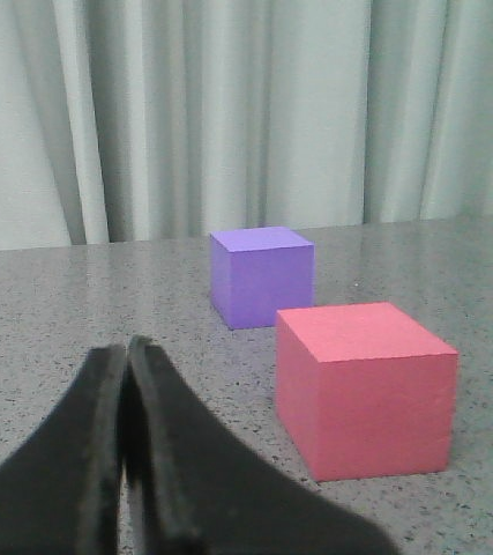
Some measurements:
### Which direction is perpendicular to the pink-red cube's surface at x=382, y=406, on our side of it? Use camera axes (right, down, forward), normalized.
[0.22, 0.32, -0.92]

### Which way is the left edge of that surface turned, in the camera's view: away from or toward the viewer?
Toward

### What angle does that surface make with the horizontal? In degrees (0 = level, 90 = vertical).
90°

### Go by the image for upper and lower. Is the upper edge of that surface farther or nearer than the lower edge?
Nearer

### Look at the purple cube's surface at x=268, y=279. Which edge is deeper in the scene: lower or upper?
Lower

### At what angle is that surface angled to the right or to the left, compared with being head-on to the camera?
19° right

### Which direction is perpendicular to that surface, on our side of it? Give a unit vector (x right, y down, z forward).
[0.28, 0.32, -0.91]

